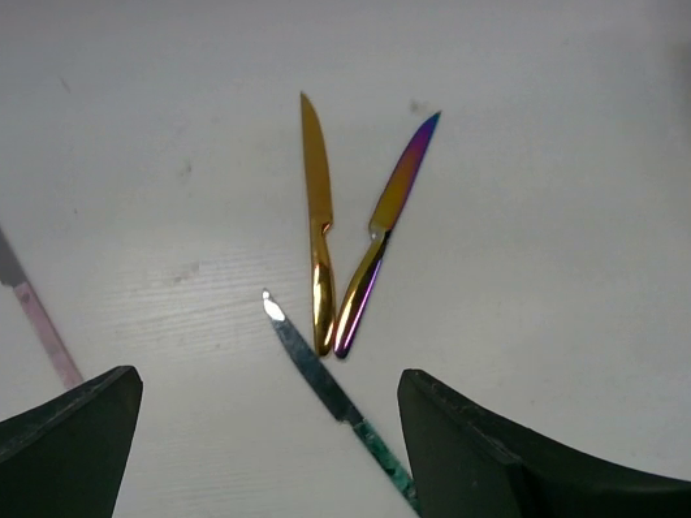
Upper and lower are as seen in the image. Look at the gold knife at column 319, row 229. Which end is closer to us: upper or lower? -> lower
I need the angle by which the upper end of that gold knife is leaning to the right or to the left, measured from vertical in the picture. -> 3° left
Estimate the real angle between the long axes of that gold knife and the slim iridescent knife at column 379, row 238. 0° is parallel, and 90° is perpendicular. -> 24°
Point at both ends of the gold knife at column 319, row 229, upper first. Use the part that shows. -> column 312, row 92 and column 326, row 355
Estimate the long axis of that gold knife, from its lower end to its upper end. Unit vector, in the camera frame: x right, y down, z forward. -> [-0.07, -0.94, 0.33]
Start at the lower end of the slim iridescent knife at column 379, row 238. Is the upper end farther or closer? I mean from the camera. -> farther
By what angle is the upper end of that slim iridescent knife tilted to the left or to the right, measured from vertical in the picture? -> 22° right
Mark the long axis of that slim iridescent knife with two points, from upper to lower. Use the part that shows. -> column 430, row 109 and column 333, row 355
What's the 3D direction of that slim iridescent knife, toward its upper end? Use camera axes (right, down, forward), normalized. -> [0.35, -0.87, 0.34]
